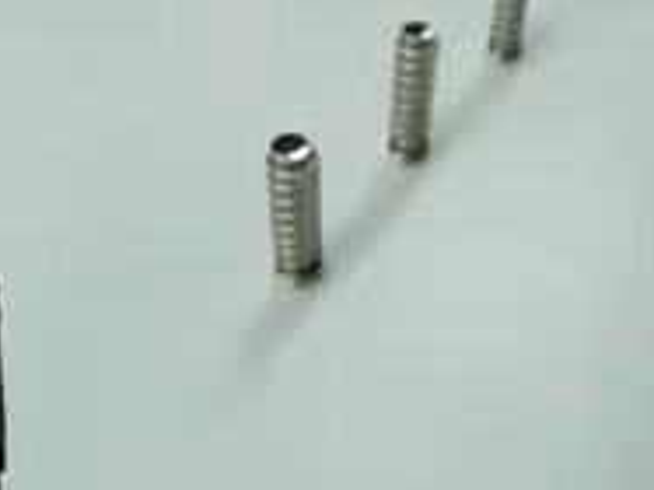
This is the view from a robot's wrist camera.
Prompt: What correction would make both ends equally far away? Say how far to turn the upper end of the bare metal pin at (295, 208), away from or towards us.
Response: turn it 48° away from us

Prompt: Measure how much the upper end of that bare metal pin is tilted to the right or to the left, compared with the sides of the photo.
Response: 3° left

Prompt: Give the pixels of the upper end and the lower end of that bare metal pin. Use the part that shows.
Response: (291, 134) and (300, 282)

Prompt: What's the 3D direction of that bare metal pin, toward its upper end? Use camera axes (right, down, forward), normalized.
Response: [-0.01, -0.64, -0.77]

